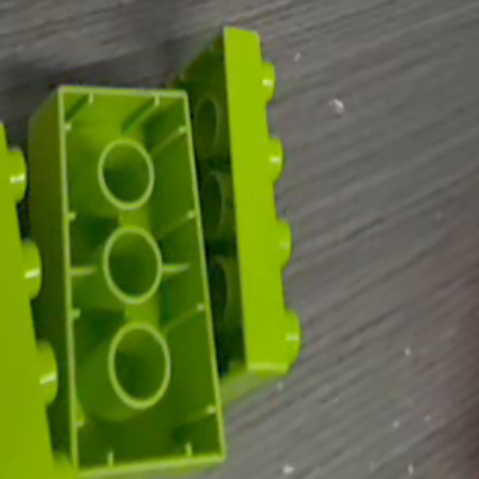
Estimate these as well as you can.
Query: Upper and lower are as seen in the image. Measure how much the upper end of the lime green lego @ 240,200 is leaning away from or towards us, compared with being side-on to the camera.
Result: away by 14 degrees
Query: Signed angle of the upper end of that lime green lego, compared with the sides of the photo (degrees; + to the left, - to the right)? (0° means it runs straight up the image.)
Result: 6
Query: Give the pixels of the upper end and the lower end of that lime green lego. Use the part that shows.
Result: 222,28 and 261,396
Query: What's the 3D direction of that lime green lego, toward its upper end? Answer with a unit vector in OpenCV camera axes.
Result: [-0.11, -0.97, 0.21]
